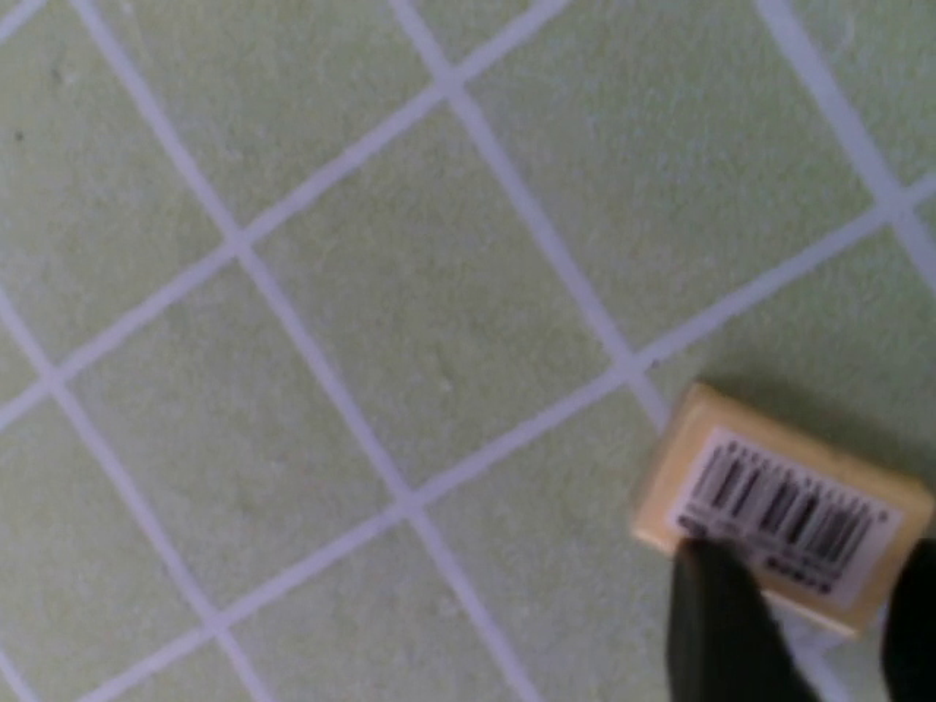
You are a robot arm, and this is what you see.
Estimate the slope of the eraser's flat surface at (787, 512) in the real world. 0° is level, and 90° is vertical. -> 2 deg
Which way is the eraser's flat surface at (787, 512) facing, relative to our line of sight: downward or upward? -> Down
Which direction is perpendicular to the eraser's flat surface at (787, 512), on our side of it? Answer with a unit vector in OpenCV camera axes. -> [-0.18, 0.10, -0.98]
